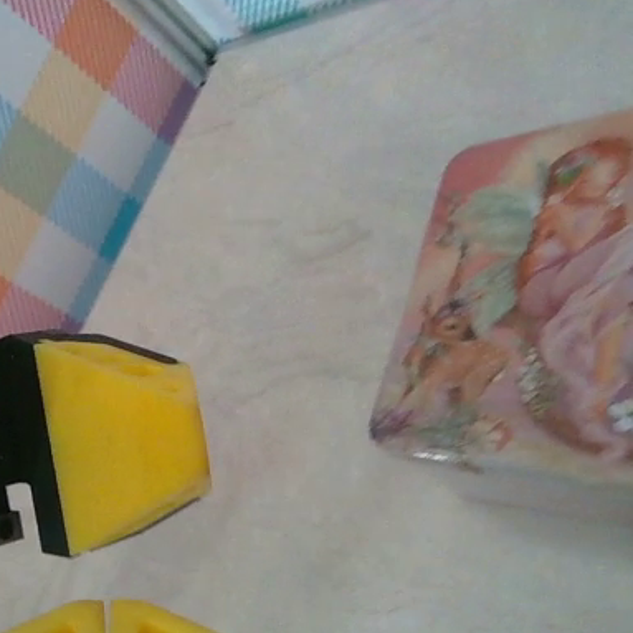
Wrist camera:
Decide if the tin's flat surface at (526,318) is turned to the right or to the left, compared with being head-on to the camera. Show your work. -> Normal (right, down, forward): [-0.51, -0.45, -0.73]
Result: Left
